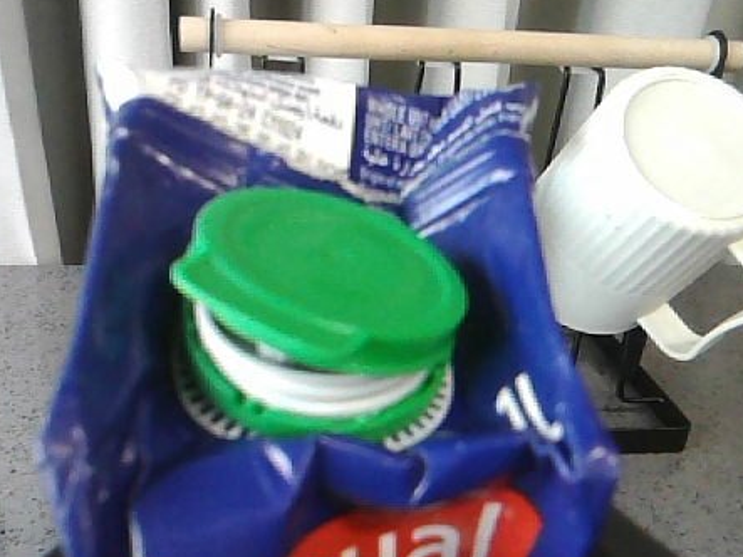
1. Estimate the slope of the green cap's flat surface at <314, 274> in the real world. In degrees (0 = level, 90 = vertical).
17°.
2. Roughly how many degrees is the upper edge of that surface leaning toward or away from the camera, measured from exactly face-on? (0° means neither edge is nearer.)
Away from the camera by 54°.
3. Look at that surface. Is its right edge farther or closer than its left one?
Farther.
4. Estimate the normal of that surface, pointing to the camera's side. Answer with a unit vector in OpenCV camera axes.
[0.31, -0.78, -0.55]
